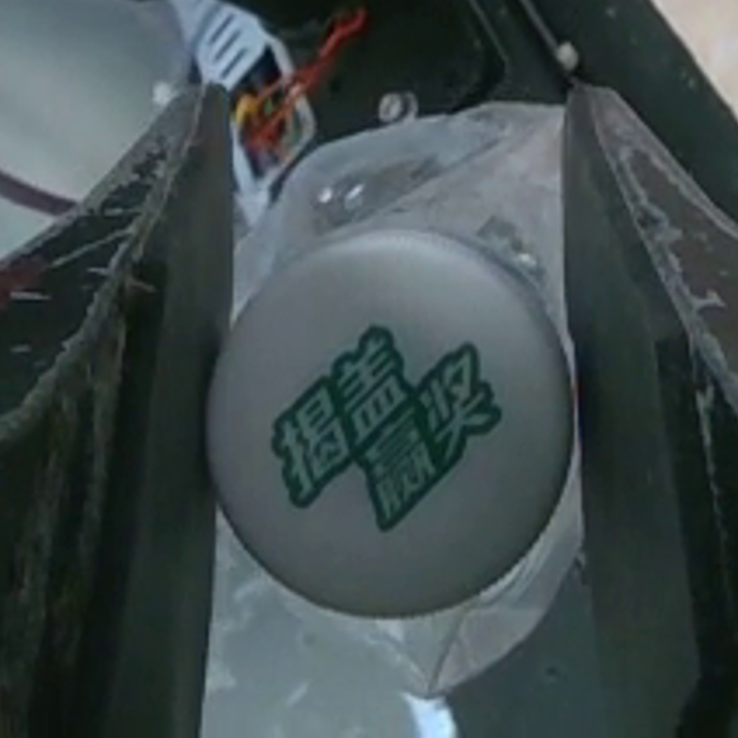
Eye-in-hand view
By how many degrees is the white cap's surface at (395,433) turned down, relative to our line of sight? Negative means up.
8
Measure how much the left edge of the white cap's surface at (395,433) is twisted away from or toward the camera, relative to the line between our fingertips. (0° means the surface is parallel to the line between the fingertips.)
0°
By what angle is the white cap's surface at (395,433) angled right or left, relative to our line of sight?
Left by 1°
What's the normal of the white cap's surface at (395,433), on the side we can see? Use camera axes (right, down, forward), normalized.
x=-0.04, y=0.10, z=-0.99
